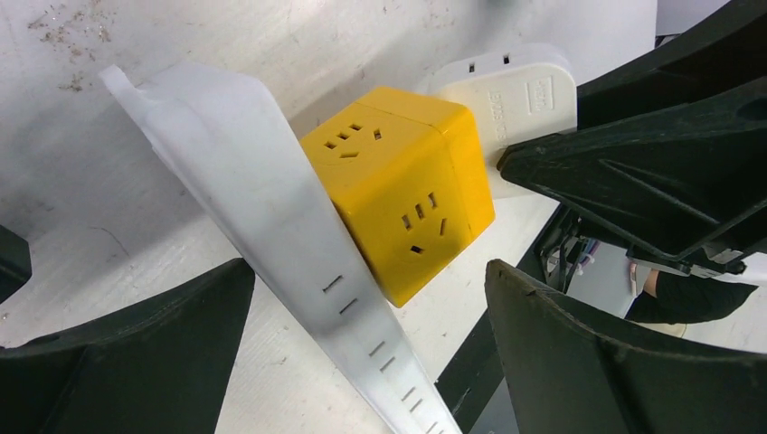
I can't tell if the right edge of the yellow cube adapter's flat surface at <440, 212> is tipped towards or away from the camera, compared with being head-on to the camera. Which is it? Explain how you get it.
Normal (right, down, forward): (0.57, 0.36, -0.74)
Result: Away from the camera.
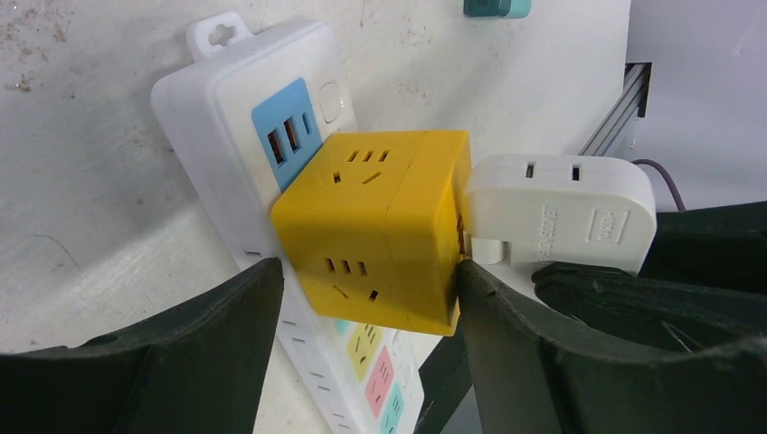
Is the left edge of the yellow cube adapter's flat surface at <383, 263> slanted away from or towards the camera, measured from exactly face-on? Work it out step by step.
Normal (right, down, forward): (-0.32, 0.60, -0.73)
Result: Away from the camera.
